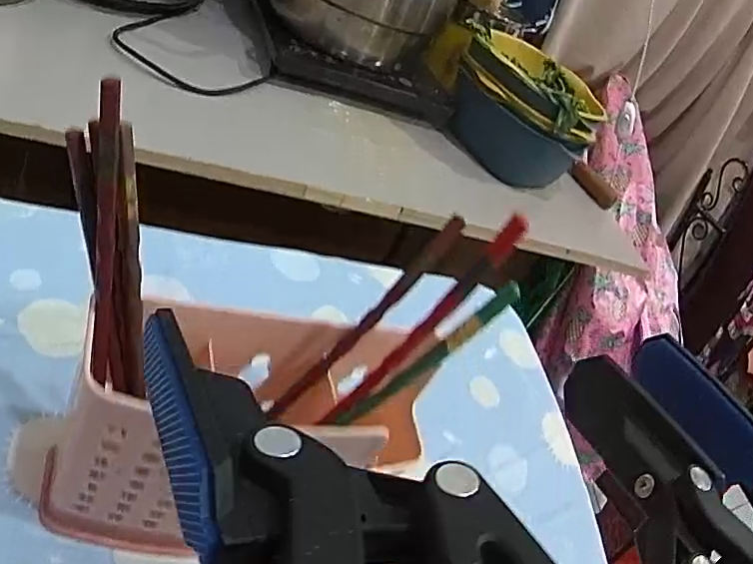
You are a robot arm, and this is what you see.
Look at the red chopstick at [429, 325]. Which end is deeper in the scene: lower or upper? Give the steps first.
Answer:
Ends: lower [324, 423]; upper [523, 217]
Axis, upper to lower (right, down, forward): x=-0.60, y=0.67, z=0.44
Result: the lower end
